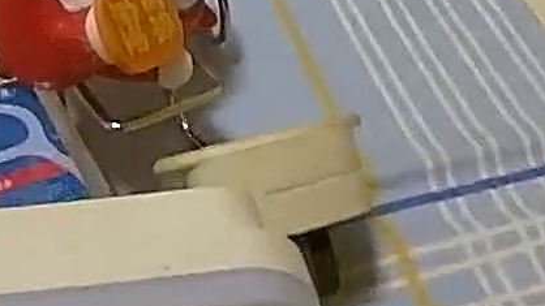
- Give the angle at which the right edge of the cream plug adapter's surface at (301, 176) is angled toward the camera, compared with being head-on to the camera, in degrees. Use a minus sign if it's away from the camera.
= -27
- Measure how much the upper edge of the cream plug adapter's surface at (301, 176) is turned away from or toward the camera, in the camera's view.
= 22° away from the camera
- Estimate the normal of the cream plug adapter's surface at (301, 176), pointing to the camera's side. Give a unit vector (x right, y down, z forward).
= [0.39, -0.36, -0.84]
